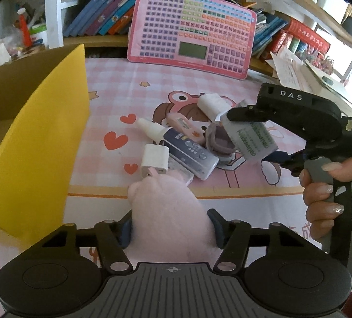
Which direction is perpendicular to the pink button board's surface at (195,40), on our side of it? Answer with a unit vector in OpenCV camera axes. (0.11, 0.48, -0.87)
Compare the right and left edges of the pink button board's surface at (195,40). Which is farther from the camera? Right
